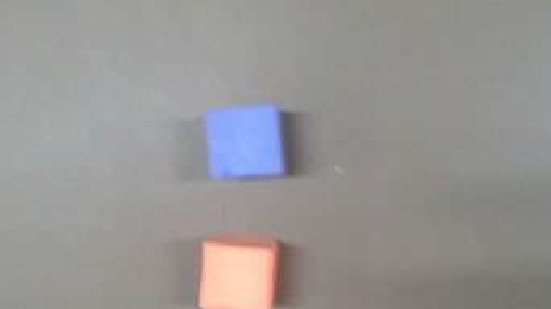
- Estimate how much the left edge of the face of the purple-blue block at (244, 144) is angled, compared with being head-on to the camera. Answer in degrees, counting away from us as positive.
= 3
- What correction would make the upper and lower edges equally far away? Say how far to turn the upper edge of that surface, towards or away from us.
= Turn it towards us by 2°
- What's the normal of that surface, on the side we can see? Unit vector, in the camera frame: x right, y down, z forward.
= [-0.01, -0.01, -1.00]
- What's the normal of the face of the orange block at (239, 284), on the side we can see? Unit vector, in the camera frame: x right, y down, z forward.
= [-0.06, 0.02, -1.00]
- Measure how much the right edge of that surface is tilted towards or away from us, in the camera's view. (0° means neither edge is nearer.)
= Towards by 7°
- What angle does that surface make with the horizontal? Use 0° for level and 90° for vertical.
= 1°
